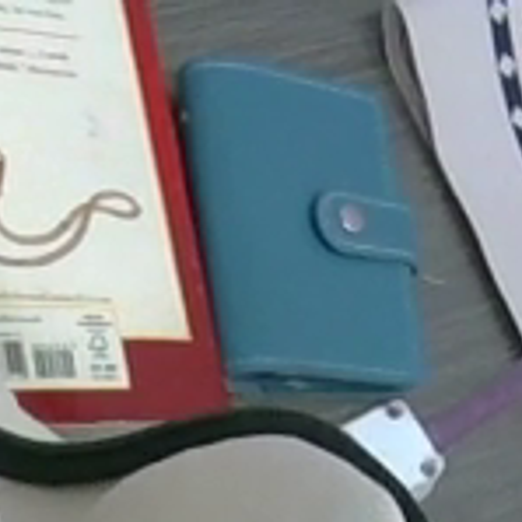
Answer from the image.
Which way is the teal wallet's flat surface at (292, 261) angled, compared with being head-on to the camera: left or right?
Right
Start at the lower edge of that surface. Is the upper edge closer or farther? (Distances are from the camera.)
Farther
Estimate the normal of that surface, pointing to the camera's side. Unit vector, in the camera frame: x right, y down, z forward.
(0.47, -0.47, -0.75)
